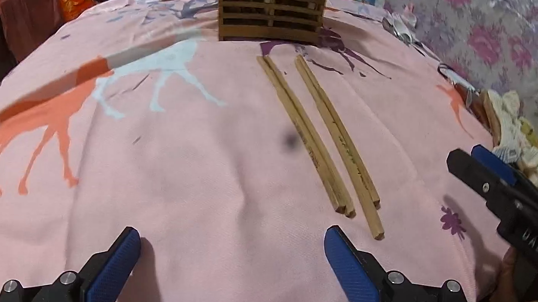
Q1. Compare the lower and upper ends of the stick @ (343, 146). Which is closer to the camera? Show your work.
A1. Ends: lower (379, 239); upper (295, 57)
Axis, upper to lower (right, down, forward): (0.14, 0.74, -0.66)
Result: lower

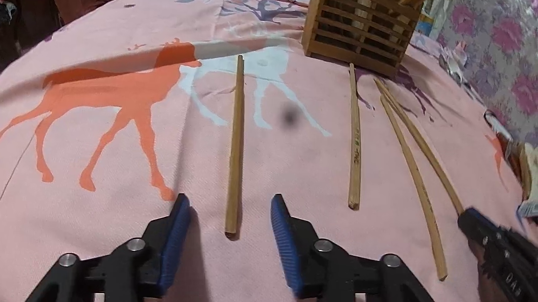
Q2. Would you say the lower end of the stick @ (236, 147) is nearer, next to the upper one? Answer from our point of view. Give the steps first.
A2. Ends: lower (230, 239); upper (241, 55)
Axis, upper to lower (right, down, forward): (0.05, 0.74, -0.67)
Result: yes

